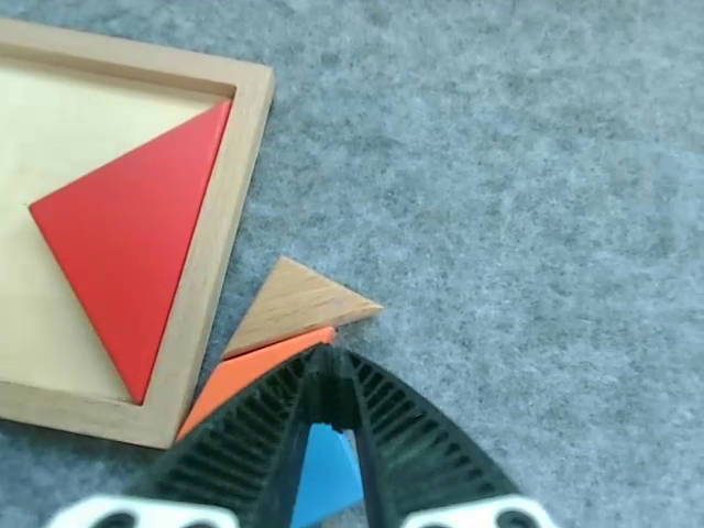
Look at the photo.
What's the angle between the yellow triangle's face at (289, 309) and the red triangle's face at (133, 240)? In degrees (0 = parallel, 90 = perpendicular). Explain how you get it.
Normal (right, down, forward): x=-0.02, y=-0.28, z=-0.96
Other normal: x=0.03, y=-0.26, z=-0.96
Result: 3°.

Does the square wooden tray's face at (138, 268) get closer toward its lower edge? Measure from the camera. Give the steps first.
Normal (right, down, forward): x=0.02, y=-0.26, z=-0.96
Result: Yes.

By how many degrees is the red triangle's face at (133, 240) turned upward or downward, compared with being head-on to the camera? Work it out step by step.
Normal (right, down, forward): x=0.03, y=-0.26, z=-0.96
Result: Upward by 19°.

